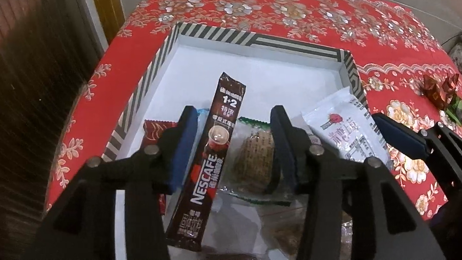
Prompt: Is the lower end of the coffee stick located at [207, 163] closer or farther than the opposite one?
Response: closer

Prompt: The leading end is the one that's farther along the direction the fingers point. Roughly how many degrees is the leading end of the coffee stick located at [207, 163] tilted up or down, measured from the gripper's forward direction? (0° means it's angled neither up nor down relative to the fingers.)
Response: 33 degrees up

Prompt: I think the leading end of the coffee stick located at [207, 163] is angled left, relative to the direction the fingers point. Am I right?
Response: no

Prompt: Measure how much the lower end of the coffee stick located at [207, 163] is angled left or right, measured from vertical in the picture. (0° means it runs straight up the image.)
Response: 17 degrees left

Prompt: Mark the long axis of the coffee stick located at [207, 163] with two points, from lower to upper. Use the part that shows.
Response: [180, 248] and [234, 75]

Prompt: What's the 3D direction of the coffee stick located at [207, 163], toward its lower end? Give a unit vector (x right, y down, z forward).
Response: [-0.24, 0.90, -0.36]

